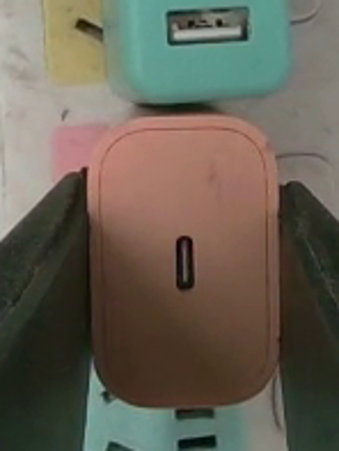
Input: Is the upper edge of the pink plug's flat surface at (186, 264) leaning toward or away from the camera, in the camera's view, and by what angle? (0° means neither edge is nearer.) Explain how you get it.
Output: Normal (right, down, forward): (0.08, 0.20, -0.98)
Result: 14° toward
